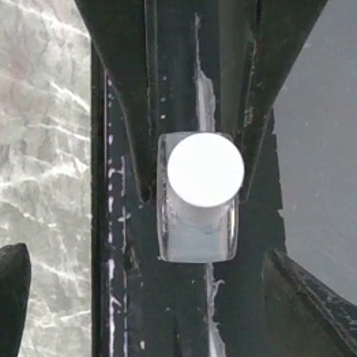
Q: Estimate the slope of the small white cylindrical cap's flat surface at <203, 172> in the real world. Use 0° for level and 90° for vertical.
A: 10 deg
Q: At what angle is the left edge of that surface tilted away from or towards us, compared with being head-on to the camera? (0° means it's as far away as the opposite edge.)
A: 6 deg towards us
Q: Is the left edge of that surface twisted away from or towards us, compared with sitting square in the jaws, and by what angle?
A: 2 deg towards us
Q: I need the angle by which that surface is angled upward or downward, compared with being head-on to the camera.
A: 12 deg upward
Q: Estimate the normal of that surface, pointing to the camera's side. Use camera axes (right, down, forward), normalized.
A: x=0.05, y=-0.20, z=-0.98
